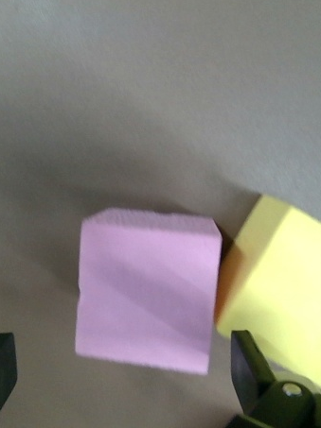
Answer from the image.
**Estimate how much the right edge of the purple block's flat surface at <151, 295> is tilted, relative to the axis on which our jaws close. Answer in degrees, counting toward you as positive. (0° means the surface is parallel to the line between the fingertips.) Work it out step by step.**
Normal (right, down, forward): (-0.10, 0.12, -0.99)
Line between the fingertips: (1.00, -0.01, 0.04)
Result: 8

